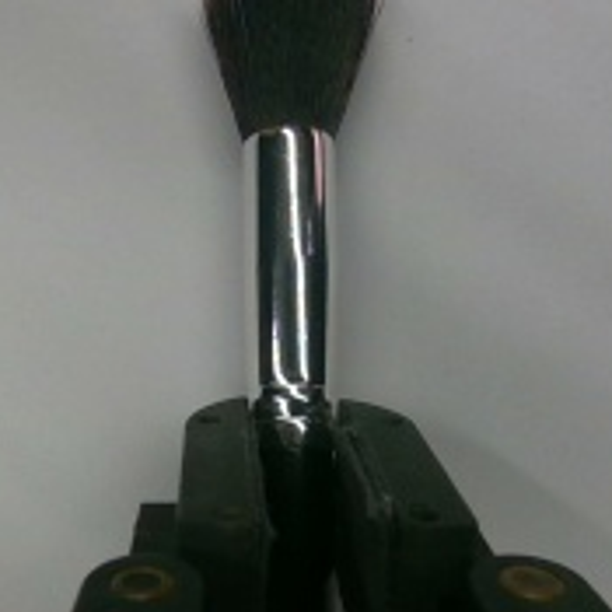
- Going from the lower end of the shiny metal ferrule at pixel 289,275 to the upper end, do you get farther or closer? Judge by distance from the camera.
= Farther
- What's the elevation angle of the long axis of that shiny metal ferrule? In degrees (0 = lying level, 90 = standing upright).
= 5°
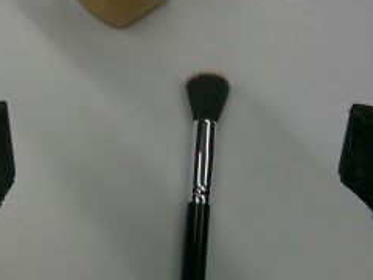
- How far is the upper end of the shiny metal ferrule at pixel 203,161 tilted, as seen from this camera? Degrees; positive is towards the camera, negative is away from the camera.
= -7
